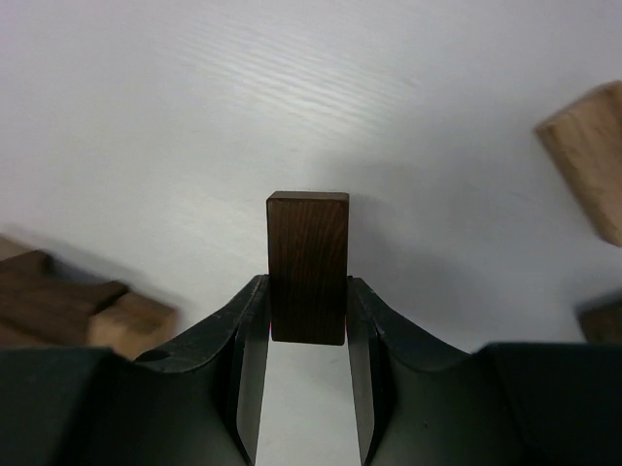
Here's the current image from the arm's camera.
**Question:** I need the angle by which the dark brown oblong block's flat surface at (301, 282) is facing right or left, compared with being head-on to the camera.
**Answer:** 10 degrees left.

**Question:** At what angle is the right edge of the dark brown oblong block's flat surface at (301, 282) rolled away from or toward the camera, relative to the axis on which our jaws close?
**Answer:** 7 degrees toward the camera.

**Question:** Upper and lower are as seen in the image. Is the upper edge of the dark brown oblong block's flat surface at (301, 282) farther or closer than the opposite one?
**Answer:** Closer.

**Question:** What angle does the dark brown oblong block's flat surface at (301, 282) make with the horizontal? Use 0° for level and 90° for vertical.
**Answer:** 6 degrees.

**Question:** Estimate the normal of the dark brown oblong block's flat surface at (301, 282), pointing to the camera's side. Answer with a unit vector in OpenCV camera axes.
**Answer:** x=-0.14, y=0.32, z=-0.94

